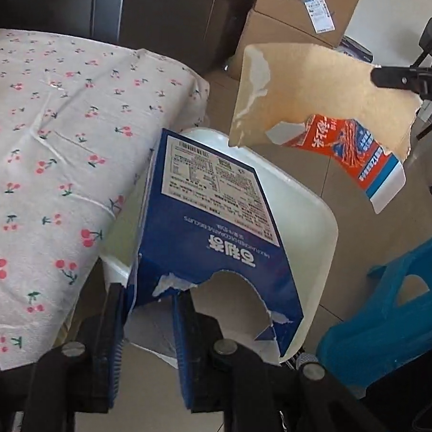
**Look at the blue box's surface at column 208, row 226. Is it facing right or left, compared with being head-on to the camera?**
Right.

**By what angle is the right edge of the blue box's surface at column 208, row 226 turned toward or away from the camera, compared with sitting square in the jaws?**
Away by 17°.

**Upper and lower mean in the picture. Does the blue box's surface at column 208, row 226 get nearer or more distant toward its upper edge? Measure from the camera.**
More distant.

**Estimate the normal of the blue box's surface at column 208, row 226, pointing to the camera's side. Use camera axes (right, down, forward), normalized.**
x=0.46, y=-0.66, z=-0.60

